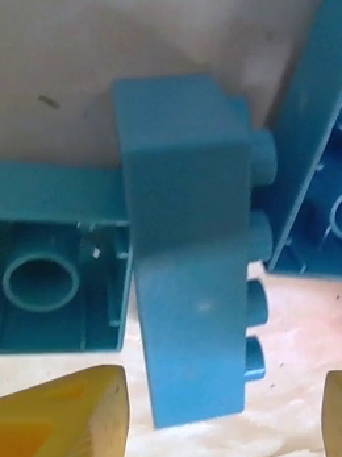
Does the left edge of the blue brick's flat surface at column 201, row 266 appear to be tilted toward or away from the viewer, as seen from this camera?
Toward.

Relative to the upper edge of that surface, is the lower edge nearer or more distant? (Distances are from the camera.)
More distant.

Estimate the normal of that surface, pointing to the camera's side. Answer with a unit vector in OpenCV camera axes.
[0.15, 0.54, -0.83]

